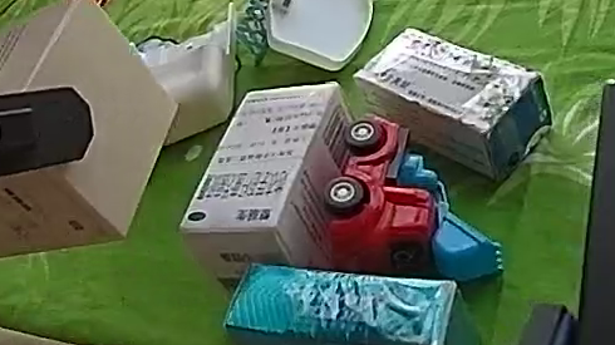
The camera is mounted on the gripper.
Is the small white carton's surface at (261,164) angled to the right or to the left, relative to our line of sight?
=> left
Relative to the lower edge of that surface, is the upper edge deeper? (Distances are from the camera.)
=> yep
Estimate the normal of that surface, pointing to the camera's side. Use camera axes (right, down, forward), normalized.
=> (-0.39, -0.68, -0.62)
